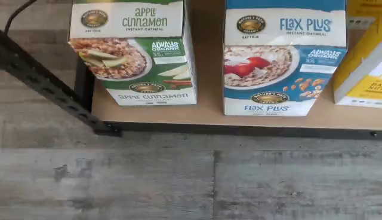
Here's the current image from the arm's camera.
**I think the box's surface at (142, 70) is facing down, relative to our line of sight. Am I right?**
Yes

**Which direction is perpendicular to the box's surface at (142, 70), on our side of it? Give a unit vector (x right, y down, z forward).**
x=-0.01, y=0.94, z=-0.34

